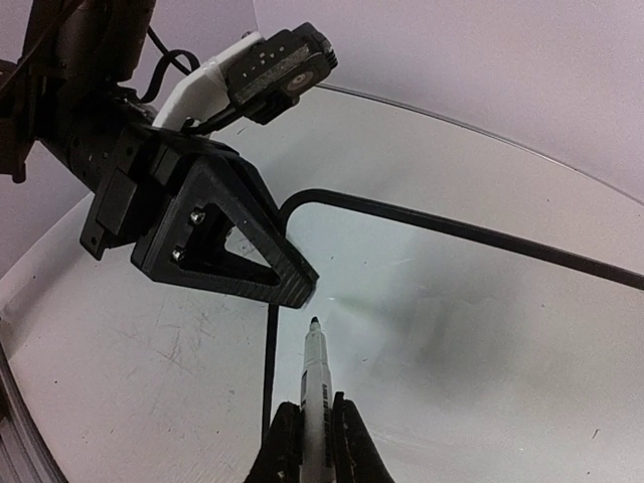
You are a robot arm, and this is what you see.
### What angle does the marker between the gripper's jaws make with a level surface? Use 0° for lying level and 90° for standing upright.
38°

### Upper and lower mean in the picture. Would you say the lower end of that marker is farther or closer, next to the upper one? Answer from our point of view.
closer

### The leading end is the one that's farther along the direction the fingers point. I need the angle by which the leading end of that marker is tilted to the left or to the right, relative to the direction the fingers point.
0°

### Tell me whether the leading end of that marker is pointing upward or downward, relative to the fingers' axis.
down

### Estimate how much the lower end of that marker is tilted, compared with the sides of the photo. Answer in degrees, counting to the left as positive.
-1

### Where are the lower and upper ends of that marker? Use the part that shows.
(317, 482) and (315, 317)

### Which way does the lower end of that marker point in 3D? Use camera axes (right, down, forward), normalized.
(0.02, 0.21, -0.98)

